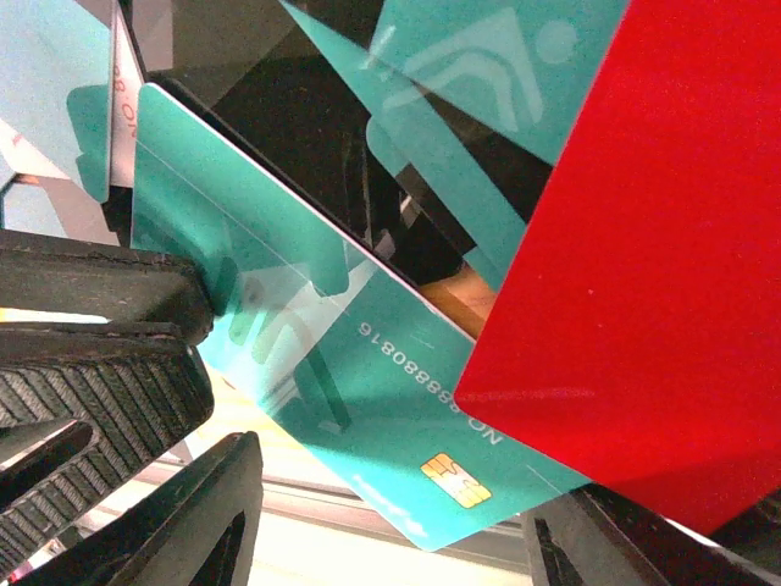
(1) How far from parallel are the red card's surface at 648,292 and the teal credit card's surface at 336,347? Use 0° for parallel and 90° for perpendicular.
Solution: 1°
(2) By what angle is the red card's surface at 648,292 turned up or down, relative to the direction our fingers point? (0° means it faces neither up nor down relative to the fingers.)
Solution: 8° down
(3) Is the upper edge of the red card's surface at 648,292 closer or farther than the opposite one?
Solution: Closer
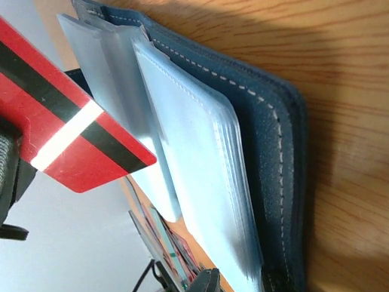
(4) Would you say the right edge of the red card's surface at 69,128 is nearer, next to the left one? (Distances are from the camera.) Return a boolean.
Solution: True
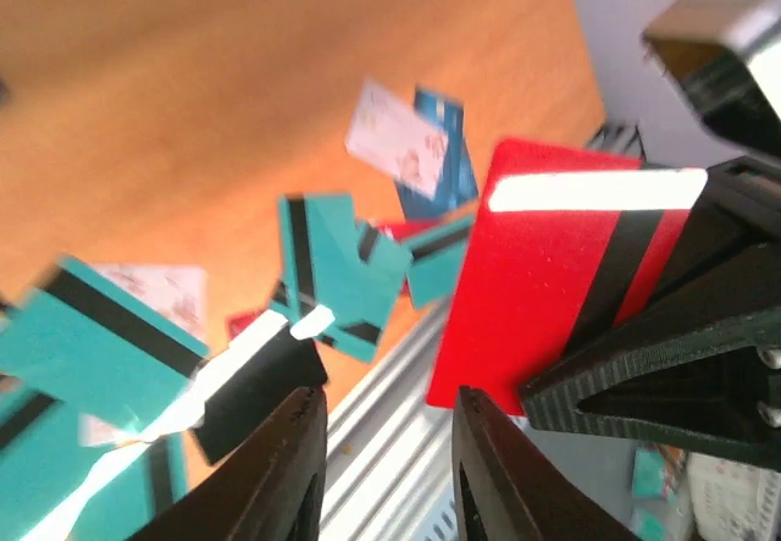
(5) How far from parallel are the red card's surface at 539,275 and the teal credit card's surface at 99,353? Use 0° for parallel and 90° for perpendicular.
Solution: 46°
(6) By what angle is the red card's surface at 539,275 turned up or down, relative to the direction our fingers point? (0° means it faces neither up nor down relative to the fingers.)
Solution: 0°
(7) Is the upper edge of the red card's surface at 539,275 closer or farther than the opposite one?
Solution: Closer
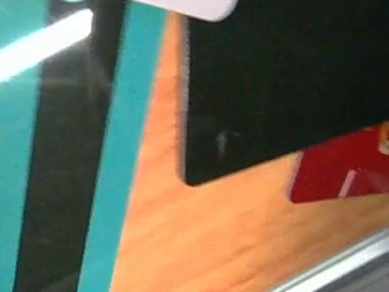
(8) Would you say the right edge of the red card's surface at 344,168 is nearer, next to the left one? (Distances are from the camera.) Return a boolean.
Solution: False
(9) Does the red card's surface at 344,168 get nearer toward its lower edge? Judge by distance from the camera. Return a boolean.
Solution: False
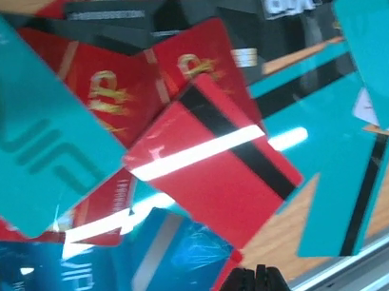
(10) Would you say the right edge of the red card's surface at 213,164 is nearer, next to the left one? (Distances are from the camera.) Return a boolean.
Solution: False
